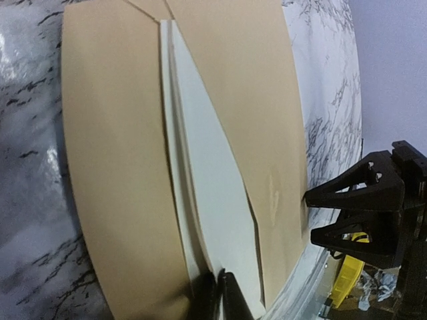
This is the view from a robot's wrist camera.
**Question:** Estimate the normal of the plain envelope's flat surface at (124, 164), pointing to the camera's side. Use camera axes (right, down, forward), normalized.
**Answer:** [0.71, 0.11, -0.69]

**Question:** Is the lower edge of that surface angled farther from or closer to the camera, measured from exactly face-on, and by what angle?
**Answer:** 8° farther

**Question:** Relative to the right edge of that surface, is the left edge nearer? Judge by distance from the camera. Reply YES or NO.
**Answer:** YES

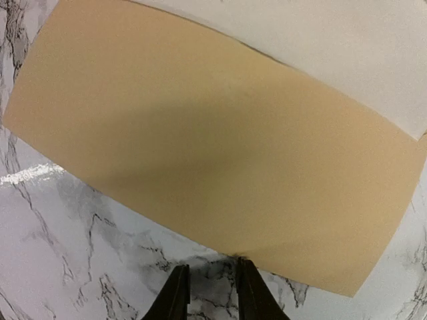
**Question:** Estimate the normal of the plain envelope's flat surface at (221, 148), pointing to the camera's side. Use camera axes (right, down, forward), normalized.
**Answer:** [0.03, 0.07, -1.00]

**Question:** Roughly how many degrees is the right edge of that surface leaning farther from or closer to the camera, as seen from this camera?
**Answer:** 4° farther

